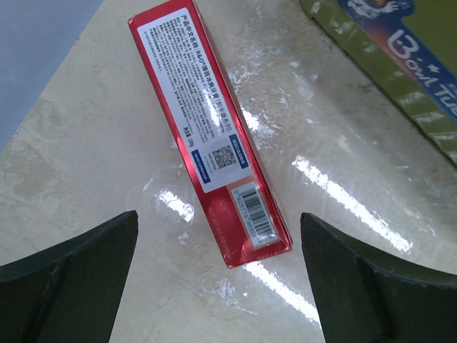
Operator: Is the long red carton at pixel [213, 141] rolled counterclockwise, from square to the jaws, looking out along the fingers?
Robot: yep
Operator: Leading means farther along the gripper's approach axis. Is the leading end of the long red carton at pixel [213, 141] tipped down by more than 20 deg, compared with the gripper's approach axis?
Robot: nope
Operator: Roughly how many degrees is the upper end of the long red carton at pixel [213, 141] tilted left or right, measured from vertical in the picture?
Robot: left by 21 deg
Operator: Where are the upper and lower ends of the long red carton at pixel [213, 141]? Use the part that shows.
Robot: [160, 4] and [260, 262]
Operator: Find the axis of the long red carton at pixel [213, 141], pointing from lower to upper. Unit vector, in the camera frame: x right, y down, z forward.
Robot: x=-0.36, y=-0.93, z=-0.03
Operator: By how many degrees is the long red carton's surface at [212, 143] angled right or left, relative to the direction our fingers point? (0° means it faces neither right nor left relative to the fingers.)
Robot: left by 6 deg
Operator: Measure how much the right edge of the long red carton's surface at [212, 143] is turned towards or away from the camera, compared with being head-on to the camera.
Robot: towards the camera by 8 deg
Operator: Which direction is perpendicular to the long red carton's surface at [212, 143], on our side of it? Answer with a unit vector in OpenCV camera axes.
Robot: x=-0.07, y=0.06, z=-1.00
